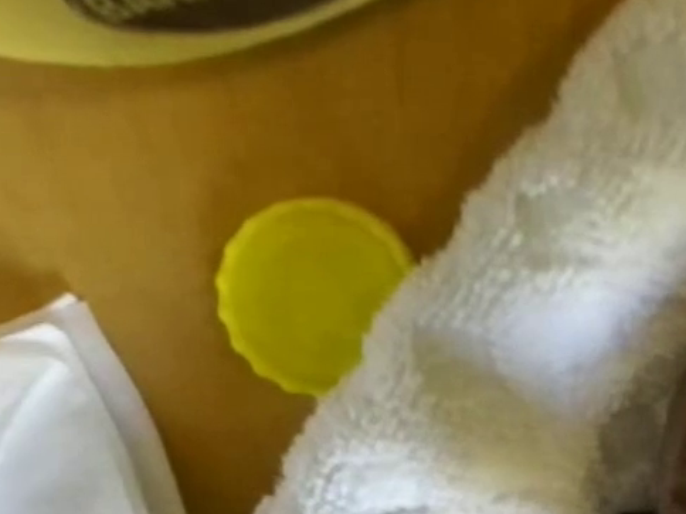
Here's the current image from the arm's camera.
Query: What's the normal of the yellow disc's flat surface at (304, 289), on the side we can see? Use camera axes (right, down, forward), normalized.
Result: [-0.25, 0.13, -0.96]
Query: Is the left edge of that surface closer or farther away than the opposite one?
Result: farther away
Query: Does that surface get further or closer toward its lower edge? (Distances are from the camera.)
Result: further
